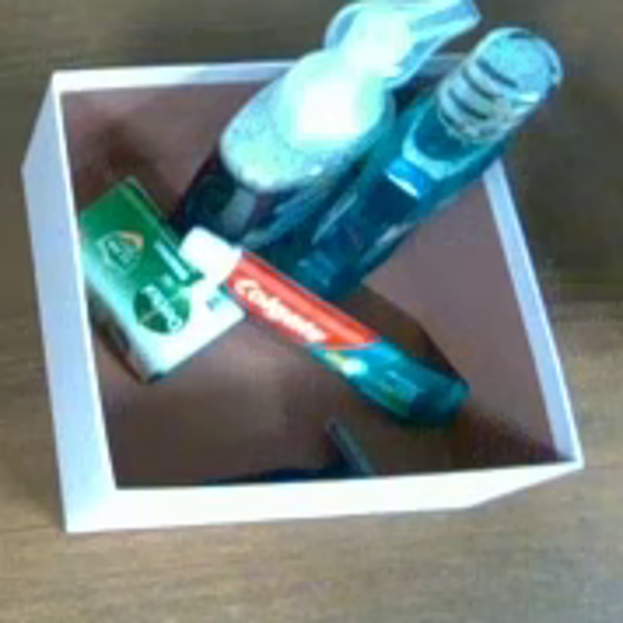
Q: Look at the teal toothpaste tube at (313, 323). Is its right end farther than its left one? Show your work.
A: Ends: right (449, 418); left (186, 236)
Axis, left to right (right, down, forward): x=0.77, y=0.57, z=0.29
Result: Yes
